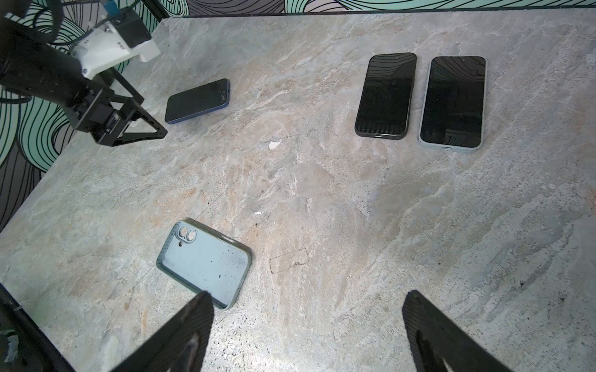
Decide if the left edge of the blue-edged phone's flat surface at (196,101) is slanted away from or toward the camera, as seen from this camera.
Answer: Away.
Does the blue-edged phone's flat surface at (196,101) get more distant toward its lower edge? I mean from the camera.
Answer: Nope.
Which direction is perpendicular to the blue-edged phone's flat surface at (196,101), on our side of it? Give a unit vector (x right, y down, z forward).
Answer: (-0.27, -0.37, -0.89)
